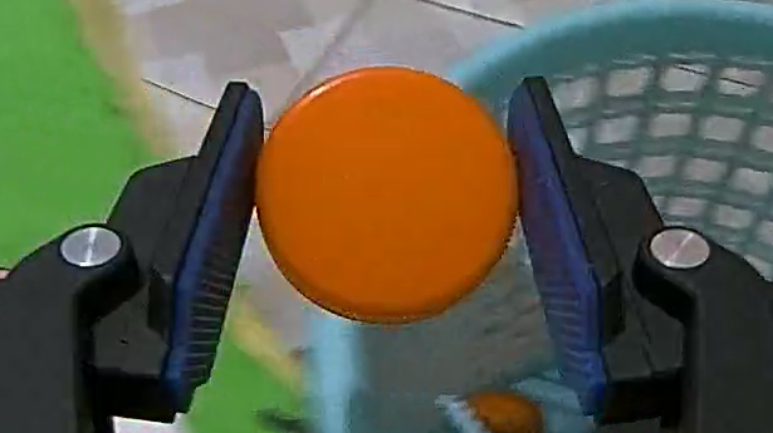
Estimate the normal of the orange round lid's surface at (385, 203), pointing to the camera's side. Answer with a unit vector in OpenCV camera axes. [0.02, 0.06, -1.00]
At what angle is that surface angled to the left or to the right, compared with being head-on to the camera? right by 1 degree
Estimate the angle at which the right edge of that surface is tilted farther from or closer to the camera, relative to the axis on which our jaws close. 0 degrees
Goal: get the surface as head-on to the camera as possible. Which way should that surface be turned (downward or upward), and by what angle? turn it up by 3 degrees
